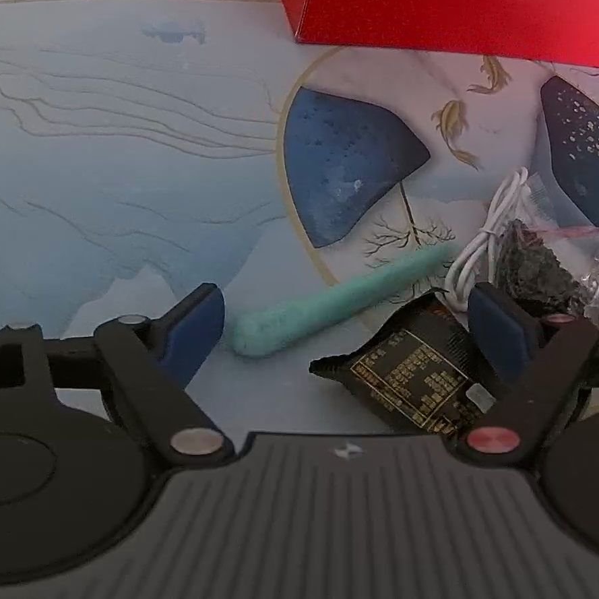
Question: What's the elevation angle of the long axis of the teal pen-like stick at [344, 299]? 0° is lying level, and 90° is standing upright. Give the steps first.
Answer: Ends: right [455, 247]; left [231, 346]
Axis, left to right (right, down, forward): [0.86, -0.36, 0.38]
Up: [0.17, -0.44, -0.88]
Result: 2 deg

